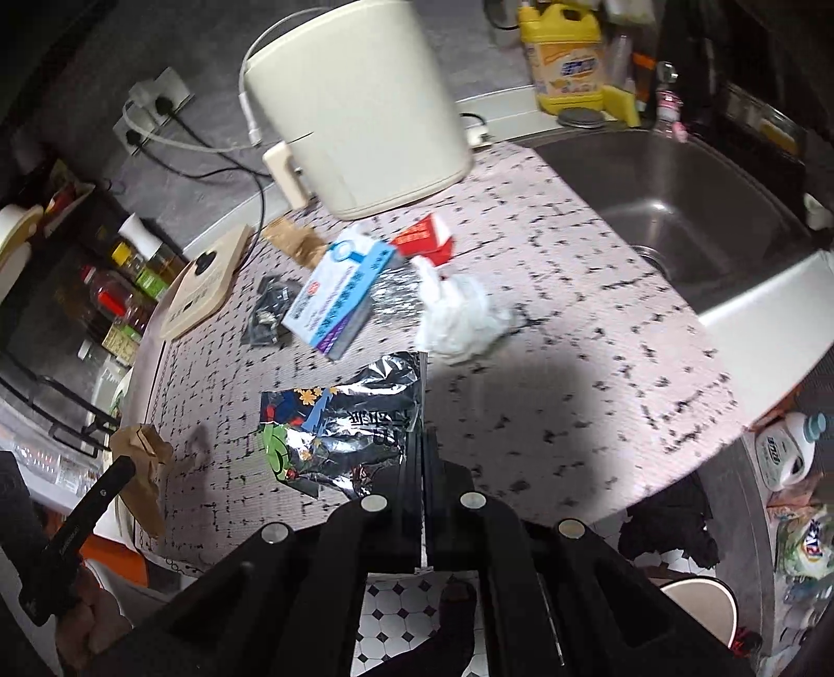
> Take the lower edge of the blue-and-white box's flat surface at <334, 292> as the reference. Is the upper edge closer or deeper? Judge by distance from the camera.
Deeper.
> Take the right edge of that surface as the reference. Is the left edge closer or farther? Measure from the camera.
Farther.
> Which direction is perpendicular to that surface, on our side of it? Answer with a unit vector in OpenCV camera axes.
x=-0.32, y=-0.28, z=-0.90
